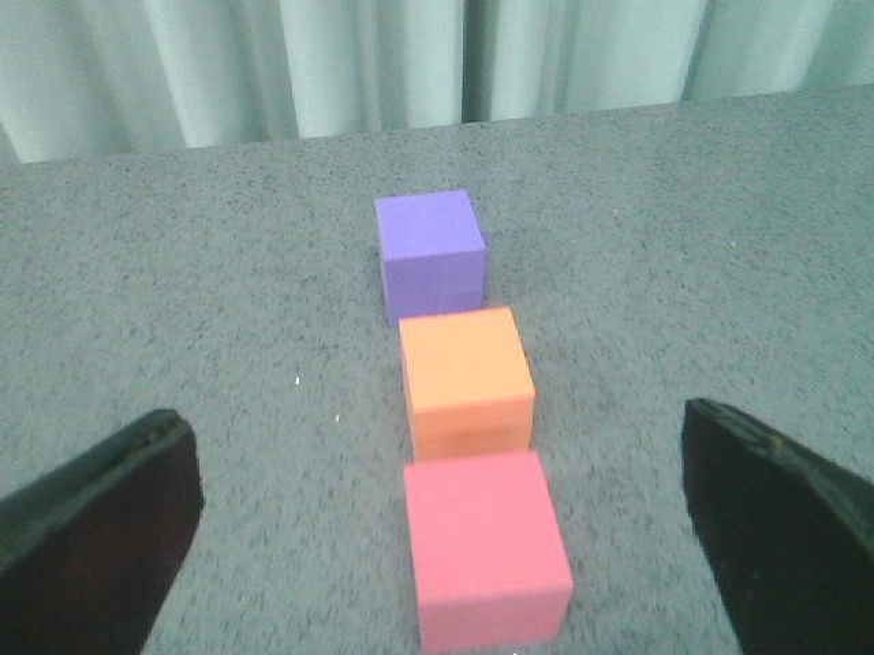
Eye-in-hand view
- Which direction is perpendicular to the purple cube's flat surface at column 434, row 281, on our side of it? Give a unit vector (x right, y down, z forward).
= (0.16, 0.76, -0.64)
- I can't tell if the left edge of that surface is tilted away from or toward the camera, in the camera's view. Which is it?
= Toward
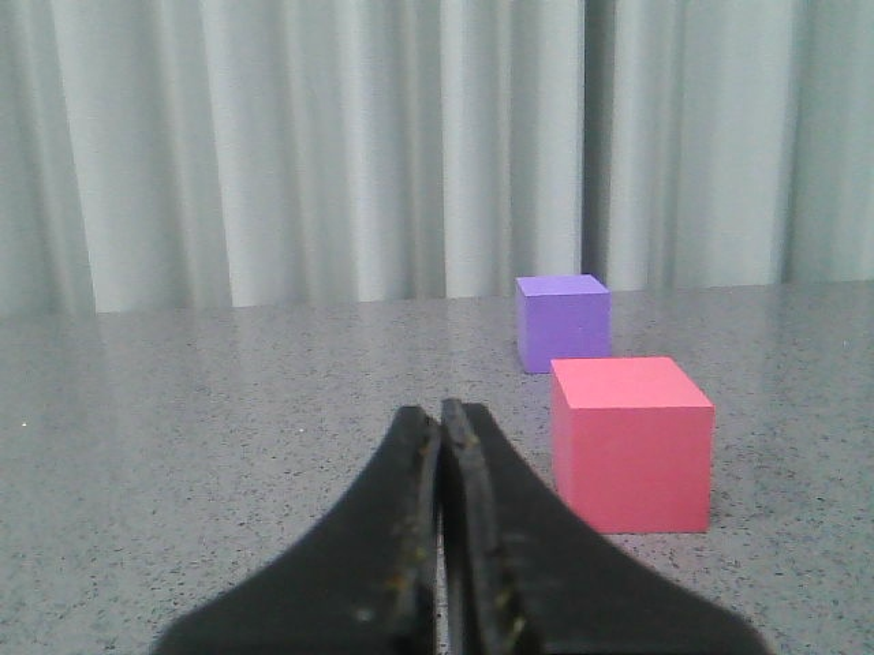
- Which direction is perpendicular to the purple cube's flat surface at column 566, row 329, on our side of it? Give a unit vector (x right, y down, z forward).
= (0.01, 0.32, -0.95)
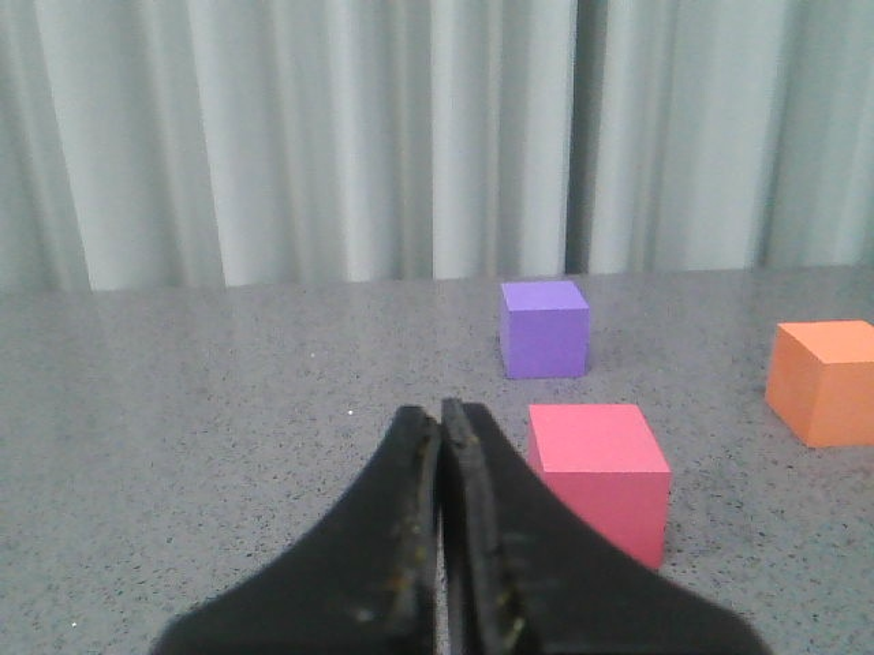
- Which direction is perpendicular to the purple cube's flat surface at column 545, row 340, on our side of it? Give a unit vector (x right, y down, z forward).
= (0.02, 0.44, -0.90)
